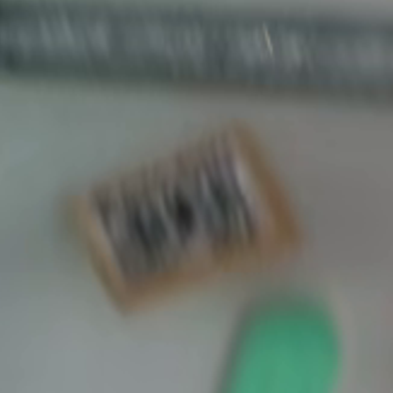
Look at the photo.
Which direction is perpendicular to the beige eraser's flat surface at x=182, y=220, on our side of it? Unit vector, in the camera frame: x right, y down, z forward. (0.08, -0.04, -1.00)
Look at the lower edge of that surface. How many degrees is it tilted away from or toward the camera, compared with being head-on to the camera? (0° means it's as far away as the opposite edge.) Toward by 2°.
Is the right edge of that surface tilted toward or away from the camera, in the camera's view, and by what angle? Away by 4°.
